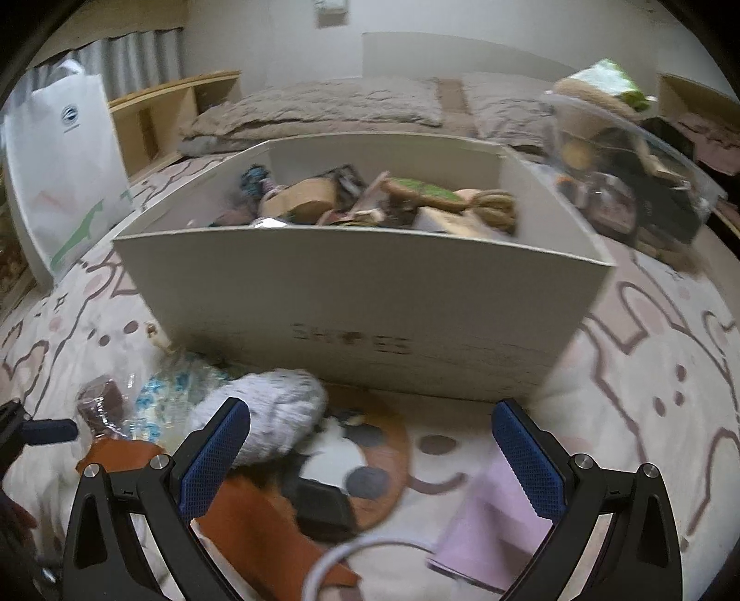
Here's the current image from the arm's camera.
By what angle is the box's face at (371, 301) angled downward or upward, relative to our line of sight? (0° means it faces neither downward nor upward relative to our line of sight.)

42° downward

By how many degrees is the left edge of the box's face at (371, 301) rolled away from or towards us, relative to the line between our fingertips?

11° away from us

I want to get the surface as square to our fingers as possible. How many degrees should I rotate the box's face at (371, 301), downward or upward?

Turn it 30° upward

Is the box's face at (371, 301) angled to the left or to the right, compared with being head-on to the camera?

To the left

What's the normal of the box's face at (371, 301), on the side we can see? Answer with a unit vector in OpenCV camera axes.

(-0.21, 0.65, -0.73)

